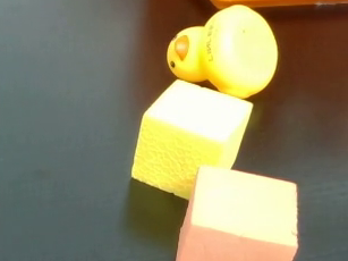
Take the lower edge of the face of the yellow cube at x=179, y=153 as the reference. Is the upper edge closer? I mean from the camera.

Yes.

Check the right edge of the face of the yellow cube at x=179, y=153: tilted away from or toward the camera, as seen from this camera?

Toward.

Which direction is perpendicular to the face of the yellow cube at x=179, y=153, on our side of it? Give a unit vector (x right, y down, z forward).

x=-0.38, y=0.45, z=-0.81

